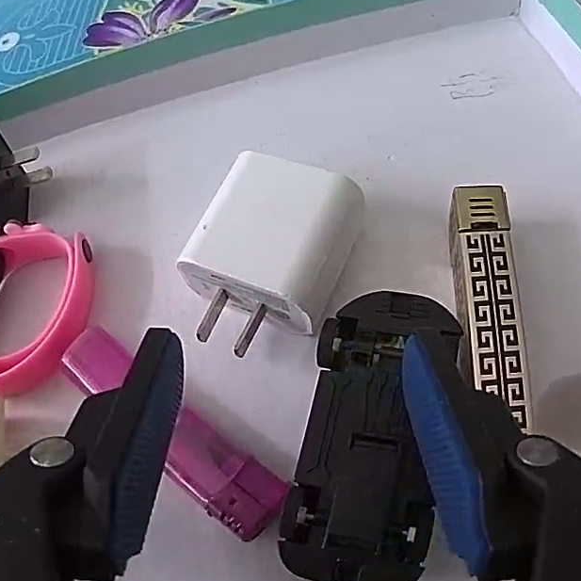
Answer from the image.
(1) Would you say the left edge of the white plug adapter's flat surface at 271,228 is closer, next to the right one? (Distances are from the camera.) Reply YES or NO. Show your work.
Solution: Normal (right, down, forward): x=-0.13, y=-0.42, z=-0.90
Result: NO
